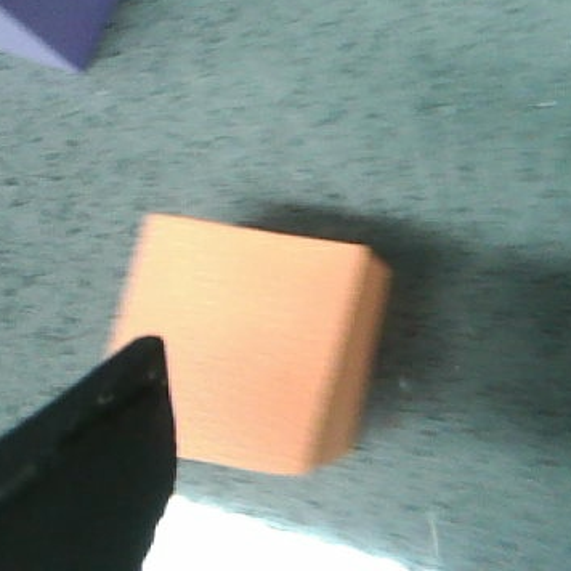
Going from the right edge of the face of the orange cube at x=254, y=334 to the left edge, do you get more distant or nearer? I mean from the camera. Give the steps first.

Normal (right, down, forward): [-0.24, -0.09, -0.97]
Result: more distant

